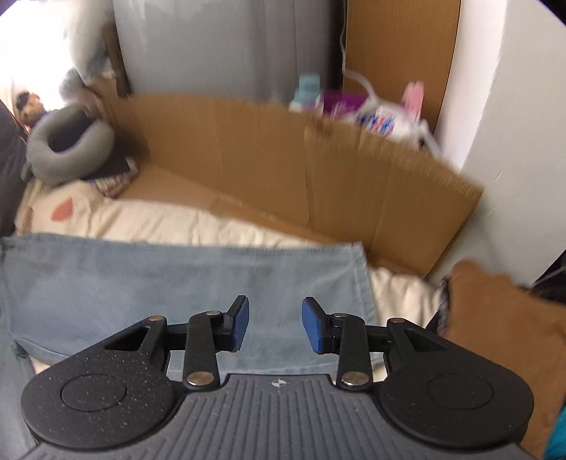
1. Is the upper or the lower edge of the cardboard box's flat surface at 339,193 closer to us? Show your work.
Normal (right, down, forward): [-0.57, 0.65, -0.51]
Result: the upper edge
